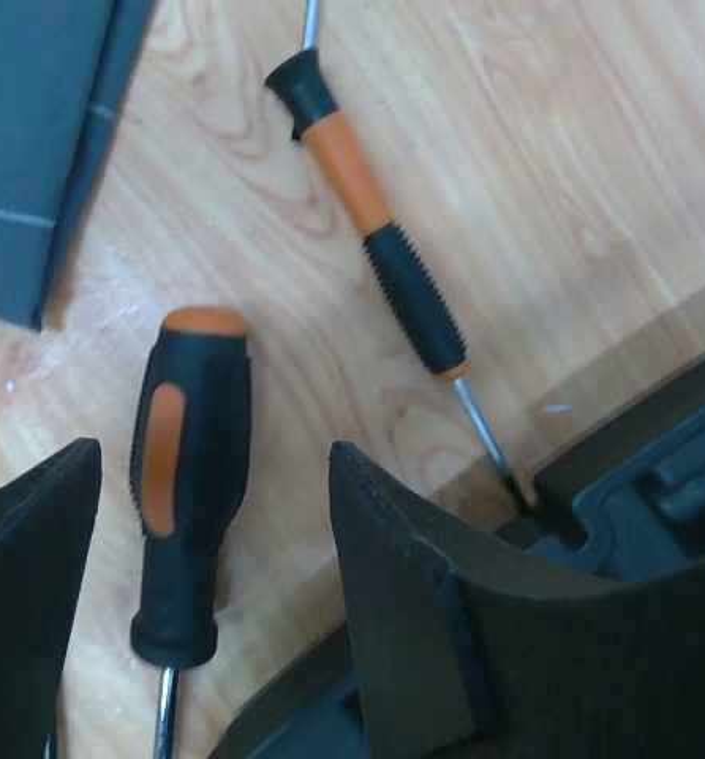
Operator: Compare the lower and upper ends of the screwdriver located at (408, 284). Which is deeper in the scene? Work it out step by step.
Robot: Ends: upper (288, 59); lower (526, 510)
Axis, lower to upper (right, down, forward): (-0.47, -0.83, -0.30)
Result: Lower.
